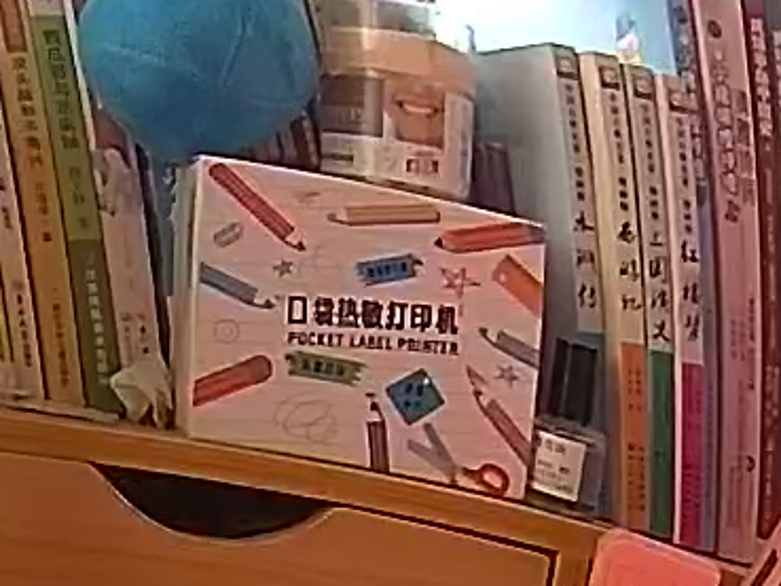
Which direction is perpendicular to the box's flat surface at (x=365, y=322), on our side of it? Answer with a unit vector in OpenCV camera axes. (0.26, -0.03, -0.97)
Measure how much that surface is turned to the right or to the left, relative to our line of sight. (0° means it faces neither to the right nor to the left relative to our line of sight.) right by 14 degrees
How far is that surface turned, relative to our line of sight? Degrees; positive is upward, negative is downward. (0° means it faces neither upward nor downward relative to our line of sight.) 0
